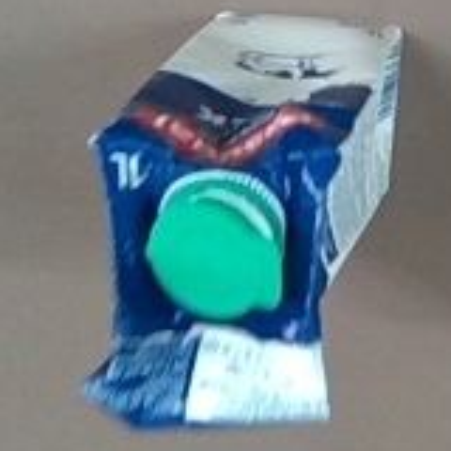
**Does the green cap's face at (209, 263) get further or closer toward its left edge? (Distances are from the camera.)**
Further

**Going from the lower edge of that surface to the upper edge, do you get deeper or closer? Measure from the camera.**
Closer

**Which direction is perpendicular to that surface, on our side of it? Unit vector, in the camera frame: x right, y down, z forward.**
(-0.41, 0.37, -0.83)

